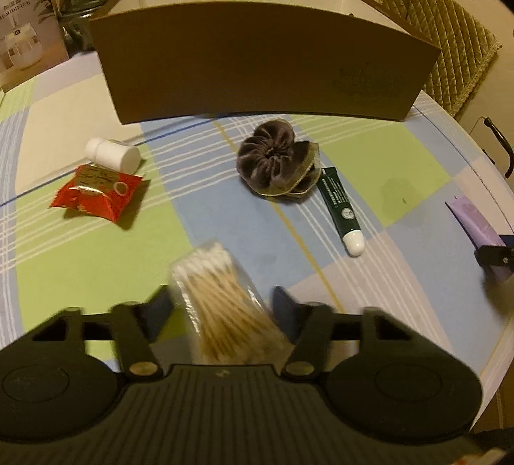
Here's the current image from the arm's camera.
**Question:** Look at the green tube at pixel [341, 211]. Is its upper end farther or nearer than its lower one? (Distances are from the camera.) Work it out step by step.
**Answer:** Ends: upper [321, 168]; lower [358, 255]
Axis, lower to upper (right, down, forward): [-0.19, -0.84, 0.51]
Result: Farther

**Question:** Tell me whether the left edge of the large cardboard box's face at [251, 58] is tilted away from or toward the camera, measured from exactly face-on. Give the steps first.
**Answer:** Normal (right, down, forward): [0.16, 0.90, -0.40]
Result: Toward

